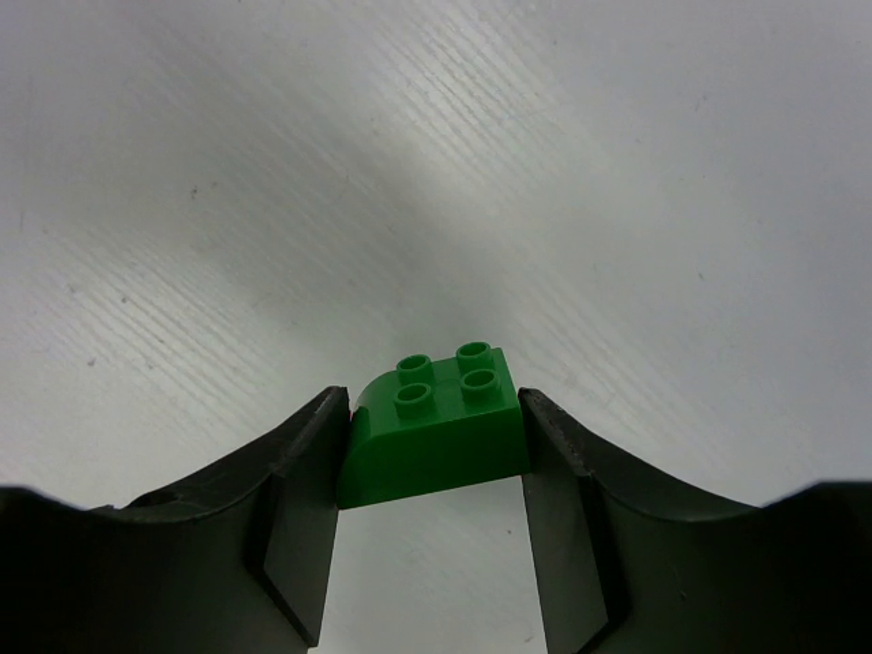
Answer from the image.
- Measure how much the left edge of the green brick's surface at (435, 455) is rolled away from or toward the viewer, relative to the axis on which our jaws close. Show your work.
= Normal (right, down, forward): (0.04, 0.35, -0.93)
Line between the fingertips: (1.00, -0.01, -0.01)
Result: 3 deg toward the viewer
